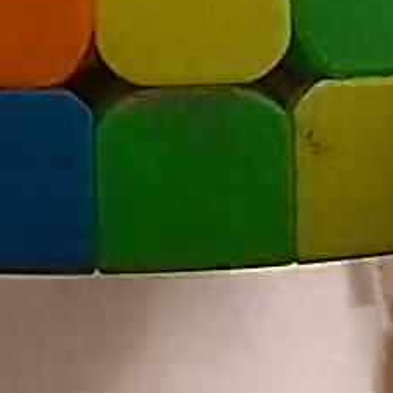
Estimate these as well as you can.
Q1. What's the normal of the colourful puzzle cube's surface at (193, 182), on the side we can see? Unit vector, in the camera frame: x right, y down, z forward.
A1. [0.07, 0.18, -0.98]

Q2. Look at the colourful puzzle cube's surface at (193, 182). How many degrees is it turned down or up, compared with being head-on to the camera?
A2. Down by 10 degrees.

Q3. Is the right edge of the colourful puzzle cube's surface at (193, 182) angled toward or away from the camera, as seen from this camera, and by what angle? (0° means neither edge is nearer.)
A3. Away from the camera by 4 degrees.

